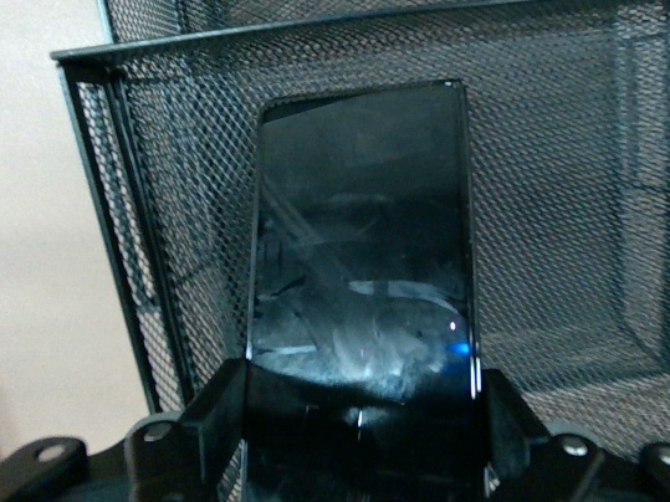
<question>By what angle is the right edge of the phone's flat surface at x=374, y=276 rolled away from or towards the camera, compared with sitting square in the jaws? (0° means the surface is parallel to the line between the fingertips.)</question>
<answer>7° towards</answer>
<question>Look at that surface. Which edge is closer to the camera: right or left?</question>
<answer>Right</answer>
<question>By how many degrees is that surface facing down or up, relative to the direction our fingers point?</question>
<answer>21° up</answer>
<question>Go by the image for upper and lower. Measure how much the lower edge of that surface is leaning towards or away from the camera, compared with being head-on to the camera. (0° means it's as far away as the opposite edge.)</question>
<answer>6° towards</answer>
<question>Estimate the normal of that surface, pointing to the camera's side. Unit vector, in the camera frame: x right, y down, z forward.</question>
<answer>[-0.25, -0.15, -0.96]</answer>
